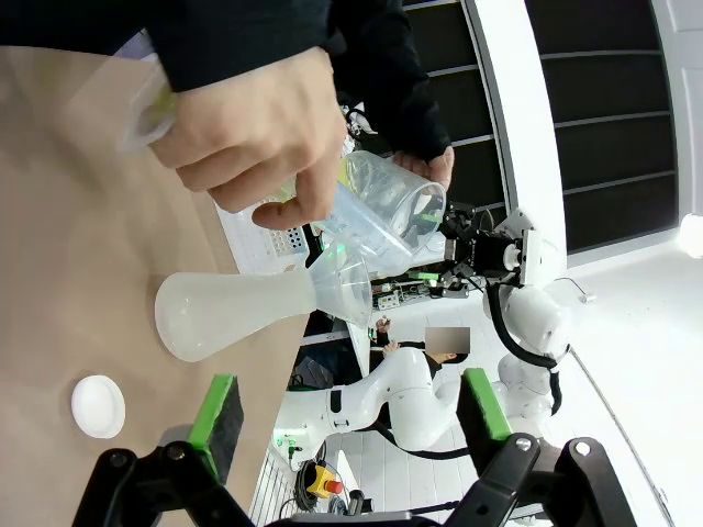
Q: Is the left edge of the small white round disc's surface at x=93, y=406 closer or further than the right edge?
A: closer
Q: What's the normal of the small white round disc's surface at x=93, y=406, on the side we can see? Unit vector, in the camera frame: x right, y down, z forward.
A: x=0.96, y=-0.23, z=-0.17
